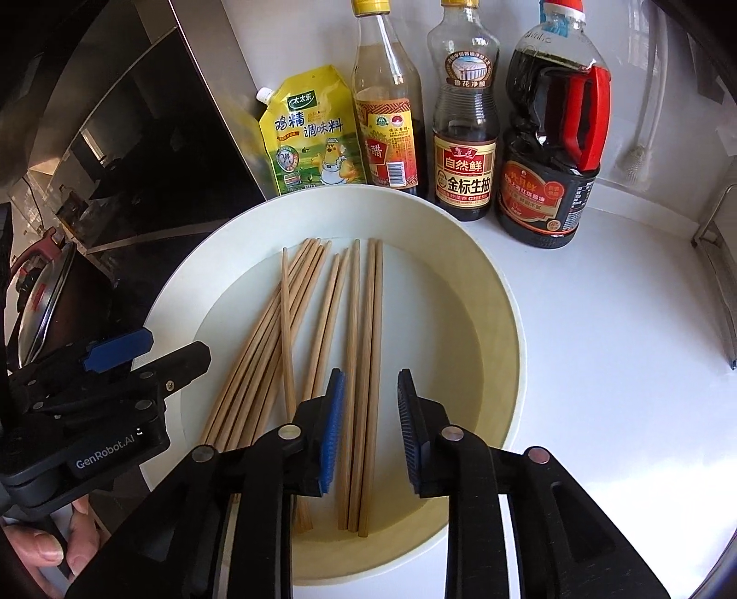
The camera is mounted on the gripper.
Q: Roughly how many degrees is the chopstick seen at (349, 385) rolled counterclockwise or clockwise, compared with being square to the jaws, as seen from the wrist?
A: 2 degrees clockwise
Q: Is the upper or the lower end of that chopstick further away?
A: the upper end
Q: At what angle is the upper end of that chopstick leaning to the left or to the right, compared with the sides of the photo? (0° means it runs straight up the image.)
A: 3 degrees to the right
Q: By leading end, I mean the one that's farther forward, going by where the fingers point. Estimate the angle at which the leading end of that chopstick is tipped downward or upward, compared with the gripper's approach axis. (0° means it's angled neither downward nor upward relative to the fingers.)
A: 46 degrees upward
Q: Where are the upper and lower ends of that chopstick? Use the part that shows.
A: (359, 239) and (343, 529)
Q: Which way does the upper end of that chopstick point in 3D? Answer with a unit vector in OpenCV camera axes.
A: x=0.03, y=-0.85, z=0.53
